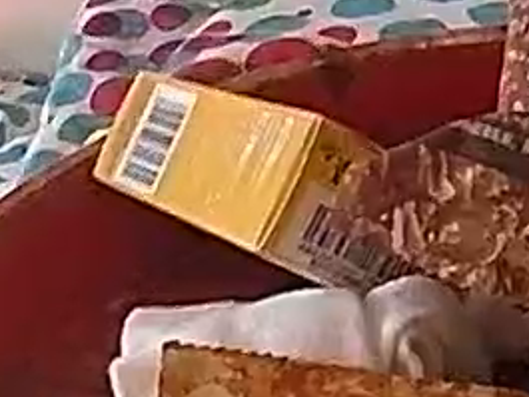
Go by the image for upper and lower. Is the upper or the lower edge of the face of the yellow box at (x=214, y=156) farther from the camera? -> upper
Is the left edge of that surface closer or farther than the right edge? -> farther
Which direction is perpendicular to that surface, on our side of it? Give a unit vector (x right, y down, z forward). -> (-0.78, -0.27, -0.56)
